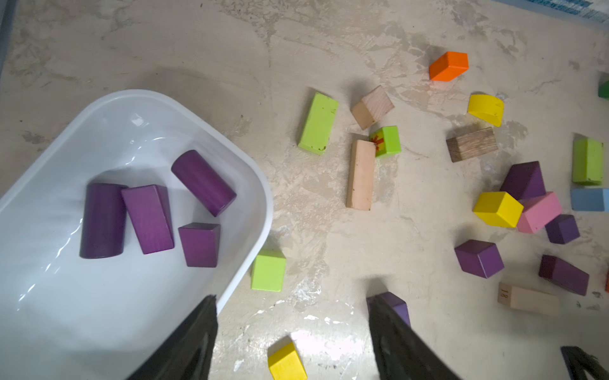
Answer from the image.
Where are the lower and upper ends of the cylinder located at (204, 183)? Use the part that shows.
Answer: (227, 207) and (179, 156)
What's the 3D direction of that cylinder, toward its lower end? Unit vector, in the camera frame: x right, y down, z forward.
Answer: (0.69, 0.72, 0.08)
